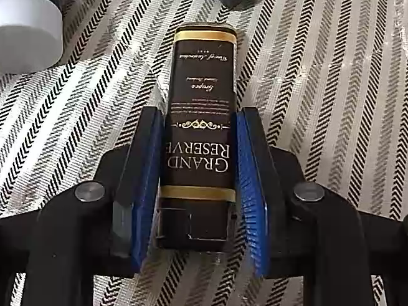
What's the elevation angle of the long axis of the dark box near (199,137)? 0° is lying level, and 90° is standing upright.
0 deg
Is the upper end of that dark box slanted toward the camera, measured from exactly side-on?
nope
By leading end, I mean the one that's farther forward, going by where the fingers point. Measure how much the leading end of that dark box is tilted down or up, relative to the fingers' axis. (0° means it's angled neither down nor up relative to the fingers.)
43 deg up
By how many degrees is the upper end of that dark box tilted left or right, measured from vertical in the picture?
3 deg right
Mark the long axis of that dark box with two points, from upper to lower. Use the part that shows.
(205,23) and (193,251)
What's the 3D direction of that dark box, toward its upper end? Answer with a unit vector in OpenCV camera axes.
[0.04, -0.97, 0.22]
